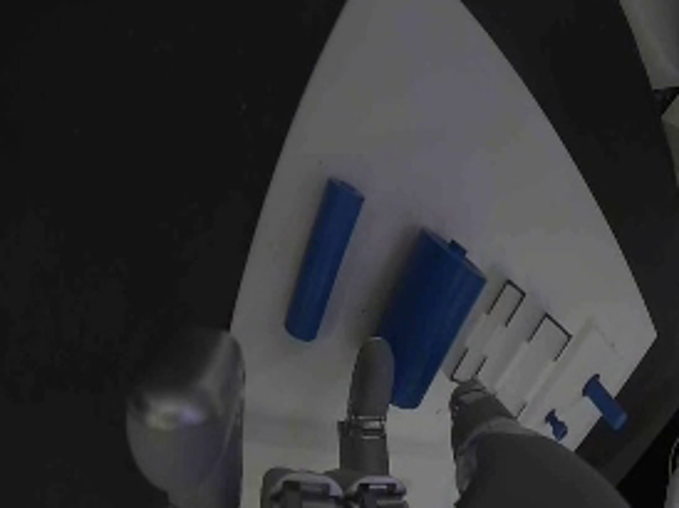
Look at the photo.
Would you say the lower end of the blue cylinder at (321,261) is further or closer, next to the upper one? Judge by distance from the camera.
further

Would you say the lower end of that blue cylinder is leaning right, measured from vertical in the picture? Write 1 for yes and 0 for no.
0

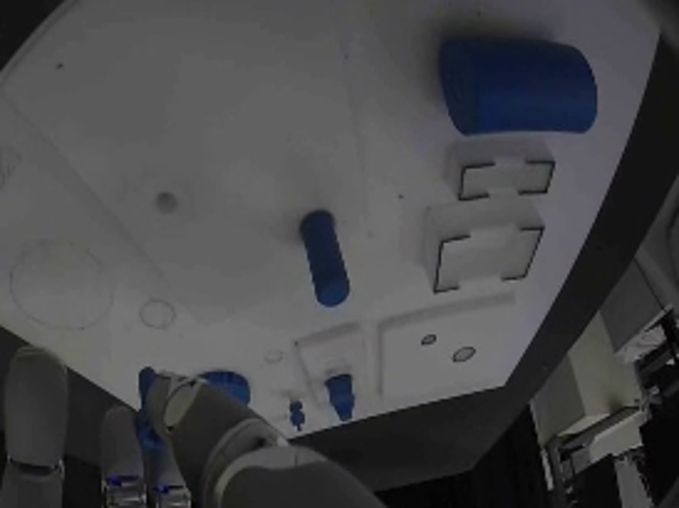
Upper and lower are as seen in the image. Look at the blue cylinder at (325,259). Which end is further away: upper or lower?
the upper end

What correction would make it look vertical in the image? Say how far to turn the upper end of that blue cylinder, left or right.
turn it 14° right

